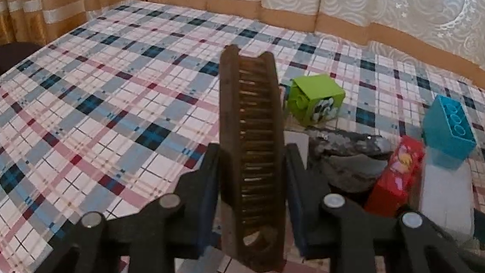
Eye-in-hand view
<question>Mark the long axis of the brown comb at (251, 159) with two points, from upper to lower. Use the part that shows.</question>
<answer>(249, 44) and (254, 272)</answer>
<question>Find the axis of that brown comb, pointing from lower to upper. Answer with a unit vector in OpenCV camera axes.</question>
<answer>(-0.02, -1.00, 0.09)</answer>
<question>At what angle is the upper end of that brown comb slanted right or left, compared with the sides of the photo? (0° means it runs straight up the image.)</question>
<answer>left by 1 degree</answer>
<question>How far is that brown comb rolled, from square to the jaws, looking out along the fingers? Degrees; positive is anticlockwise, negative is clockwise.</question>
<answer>2</answer>
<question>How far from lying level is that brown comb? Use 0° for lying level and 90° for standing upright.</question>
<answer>37 degrees</answer>
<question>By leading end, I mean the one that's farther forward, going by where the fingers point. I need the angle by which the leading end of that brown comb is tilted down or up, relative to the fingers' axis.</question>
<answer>up by 58 degrees</answer>
